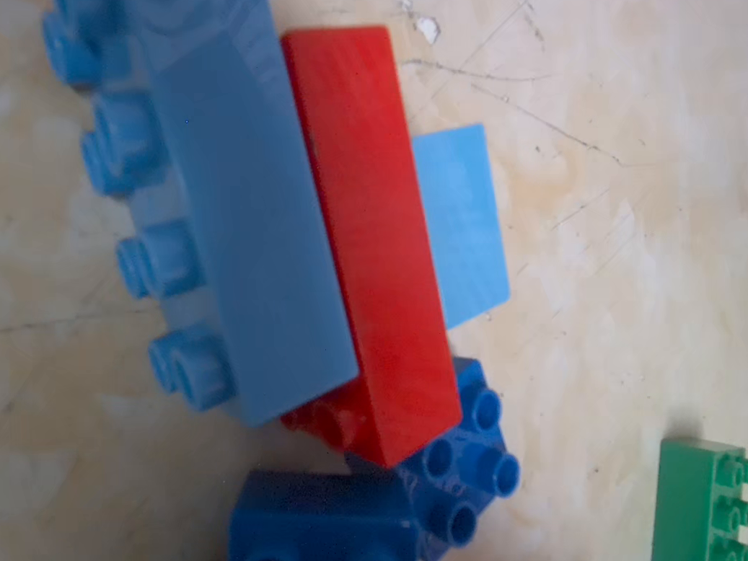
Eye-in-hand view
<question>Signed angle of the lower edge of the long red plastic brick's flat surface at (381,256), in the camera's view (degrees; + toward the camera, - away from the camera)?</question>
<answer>4</answer>
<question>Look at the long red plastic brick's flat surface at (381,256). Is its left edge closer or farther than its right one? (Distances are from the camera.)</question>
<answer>closer</answer>
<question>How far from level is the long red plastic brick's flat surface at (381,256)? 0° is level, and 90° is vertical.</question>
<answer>3°</answer>
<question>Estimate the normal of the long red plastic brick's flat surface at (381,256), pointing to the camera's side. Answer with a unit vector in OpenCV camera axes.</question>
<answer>[0.60, -0.02, -0.80]</answer>
